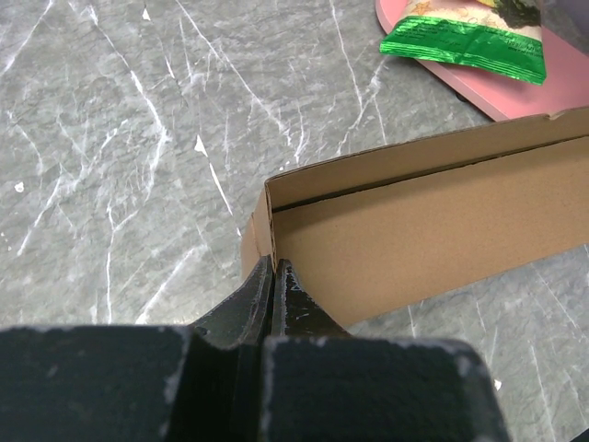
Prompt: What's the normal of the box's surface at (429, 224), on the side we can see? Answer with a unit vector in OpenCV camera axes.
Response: [0.08, -0.29, -0.95]

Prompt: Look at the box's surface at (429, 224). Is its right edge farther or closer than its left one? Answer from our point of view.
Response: Farther

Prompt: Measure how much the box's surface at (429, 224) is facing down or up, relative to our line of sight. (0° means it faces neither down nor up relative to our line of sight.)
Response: Up by 18°

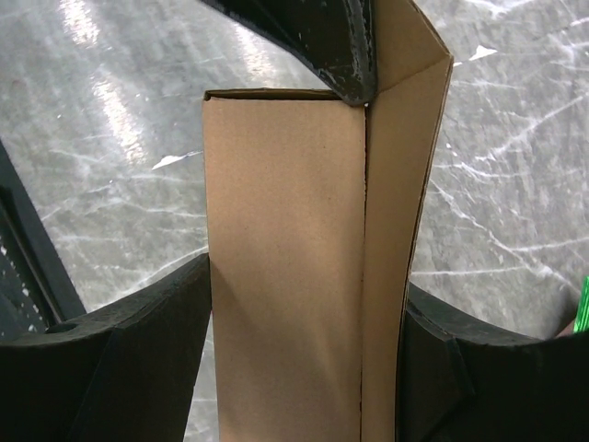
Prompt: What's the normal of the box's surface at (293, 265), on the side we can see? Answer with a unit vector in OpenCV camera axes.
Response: [0.00, 0.15, -0.99]

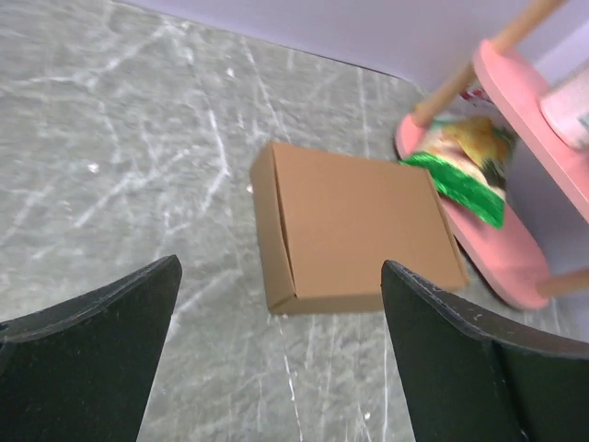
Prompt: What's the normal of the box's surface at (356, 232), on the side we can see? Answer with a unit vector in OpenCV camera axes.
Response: [0.45, -0.41, -0.79]

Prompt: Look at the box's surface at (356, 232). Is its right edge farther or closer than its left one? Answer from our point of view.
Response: Farther

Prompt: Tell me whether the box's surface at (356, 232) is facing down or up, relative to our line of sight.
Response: Up

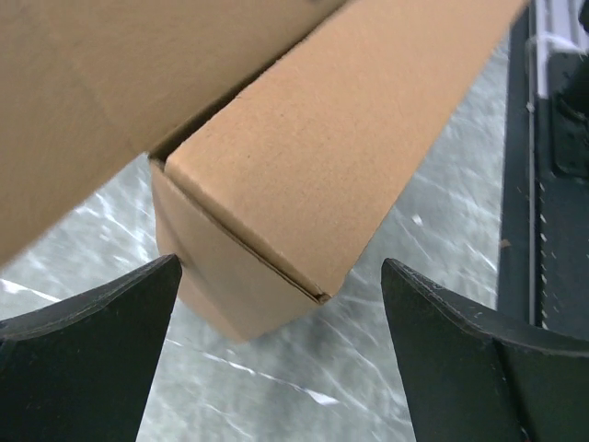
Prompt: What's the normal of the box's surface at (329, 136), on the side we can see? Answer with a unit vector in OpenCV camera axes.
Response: [0.30, -0.33, -0.90]

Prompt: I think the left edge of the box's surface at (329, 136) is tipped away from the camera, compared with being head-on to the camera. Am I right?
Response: No

